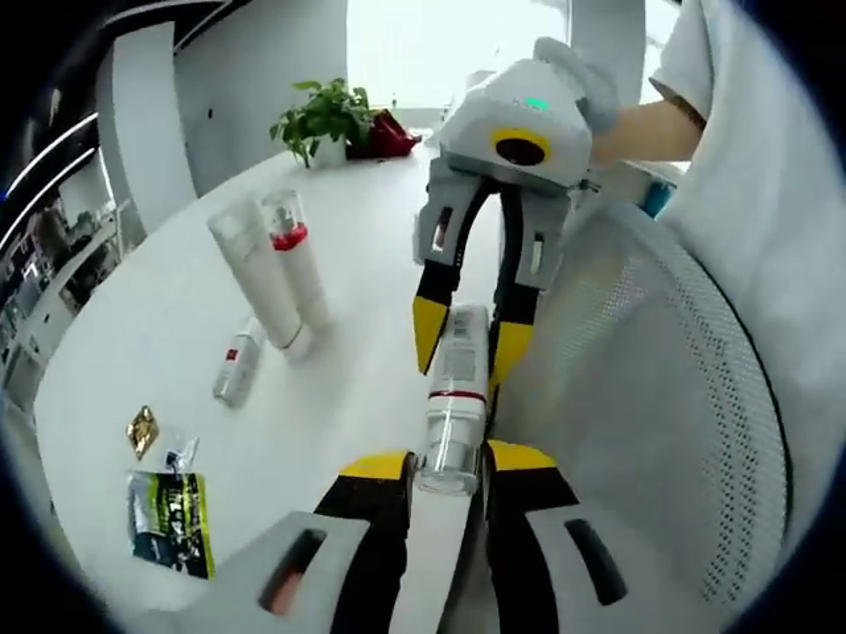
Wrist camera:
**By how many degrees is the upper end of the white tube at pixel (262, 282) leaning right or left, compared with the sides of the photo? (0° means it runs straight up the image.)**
Left by 25°

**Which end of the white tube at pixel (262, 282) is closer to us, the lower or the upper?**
The upper end

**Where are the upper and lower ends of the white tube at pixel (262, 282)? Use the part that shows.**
(231, 206) and (302, 355)

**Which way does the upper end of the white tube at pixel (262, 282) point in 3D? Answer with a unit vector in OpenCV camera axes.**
(-0.04, -0.69, -0.72)

